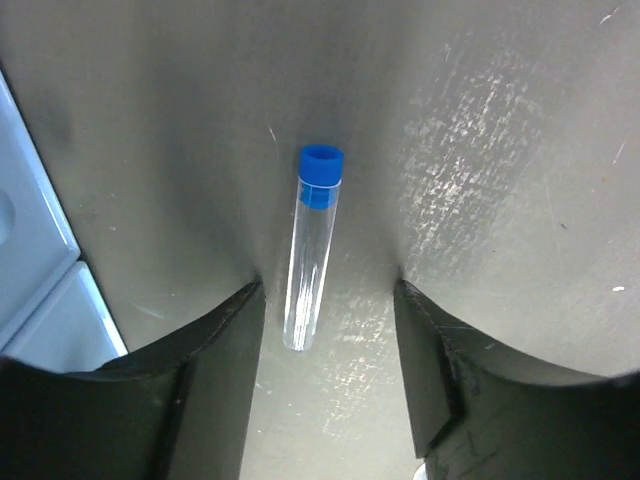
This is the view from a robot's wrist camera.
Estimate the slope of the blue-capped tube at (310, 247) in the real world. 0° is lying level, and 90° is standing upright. 5 degrees
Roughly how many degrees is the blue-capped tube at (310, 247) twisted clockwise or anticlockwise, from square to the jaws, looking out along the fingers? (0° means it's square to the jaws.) 8 degrees clockwise
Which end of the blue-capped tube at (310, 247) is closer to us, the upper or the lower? the upper end
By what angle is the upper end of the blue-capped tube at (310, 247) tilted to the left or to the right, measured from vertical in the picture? 8 degrees to the right
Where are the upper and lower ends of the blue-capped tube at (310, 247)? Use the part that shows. (324, 144) and (296, 350)
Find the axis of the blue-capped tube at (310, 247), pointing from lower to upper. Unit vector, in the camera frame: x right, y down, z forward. (0.12, -0.78, -0.62)
